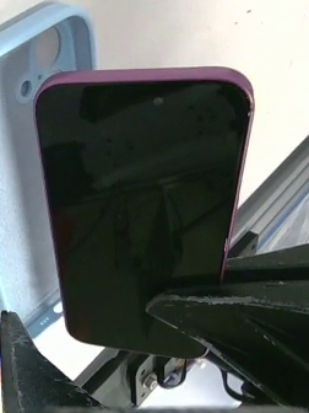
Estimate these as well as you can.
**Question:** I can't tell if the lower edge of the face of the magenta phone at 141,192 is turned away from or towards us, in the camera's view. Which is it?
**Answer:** Away from us

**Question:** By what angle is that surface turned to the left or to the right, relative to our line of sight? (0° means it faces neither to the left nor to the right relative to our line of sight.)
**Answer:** 5° to the left

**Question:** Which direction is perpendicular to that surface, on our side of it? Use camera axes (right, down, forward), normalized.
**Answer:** x=-0.06, y=0.60, z=-0.80

